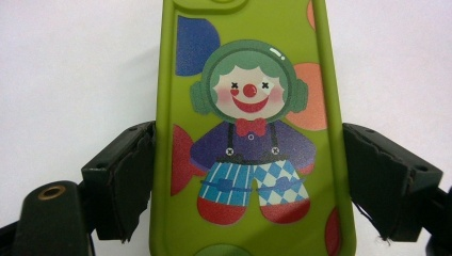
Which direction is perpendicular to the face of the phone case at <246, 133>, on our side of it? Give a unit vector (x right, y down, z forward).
(0.01, -0.22, -0.97)
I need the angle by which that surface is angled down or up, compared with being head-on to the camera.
up by 11 degrees
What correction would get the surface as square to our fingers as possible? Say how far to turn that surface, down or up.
turn it down by 30 degrees
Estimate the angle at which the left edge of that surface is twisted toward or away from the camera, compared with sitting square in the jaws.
0 degrees
